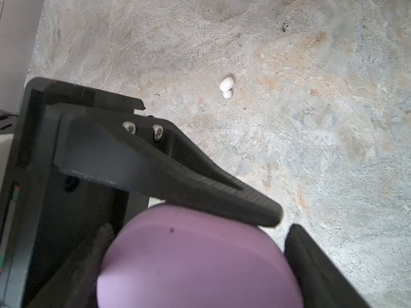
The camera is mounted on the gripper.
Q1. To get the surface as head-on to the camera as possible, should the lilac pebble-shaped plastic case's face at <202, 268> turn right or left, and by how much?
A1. turn it right by 5°

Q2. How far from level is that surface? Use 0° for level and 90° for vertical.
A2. 24°

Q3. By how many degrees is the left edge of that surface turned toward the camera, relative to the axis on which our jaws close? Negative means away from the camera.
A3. -6

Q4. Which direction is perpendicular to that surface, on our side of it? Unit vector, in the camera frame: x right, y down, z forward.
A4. (-0.08, -0.01, -1.00)

